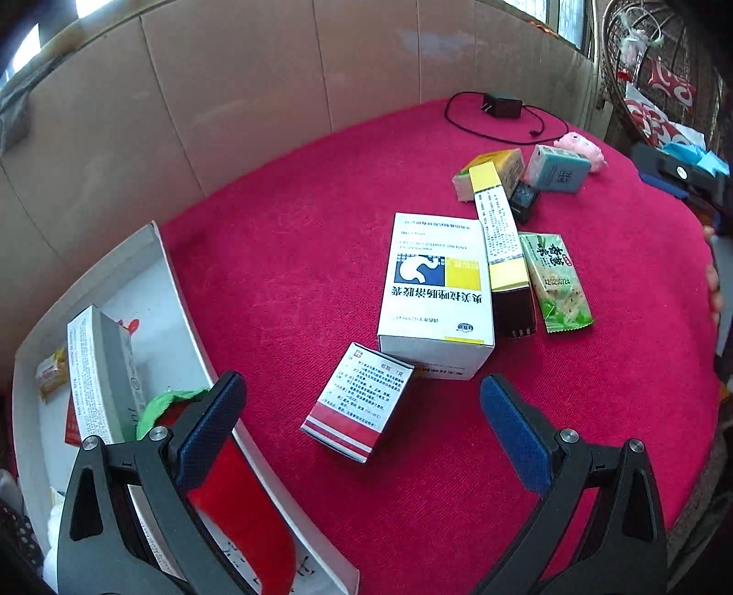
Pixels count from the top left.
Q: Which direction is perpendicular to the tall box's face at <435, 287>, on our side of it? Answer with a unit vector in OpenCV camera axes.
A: x=-0.07, y=-0.57, z=-0.82
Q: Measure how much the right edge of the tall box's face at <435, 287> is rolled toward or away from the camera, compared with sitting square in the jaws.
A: 6 degrees toward the camera
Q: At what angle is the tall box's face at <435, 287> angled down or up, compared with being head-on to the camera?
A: 37 degrees up
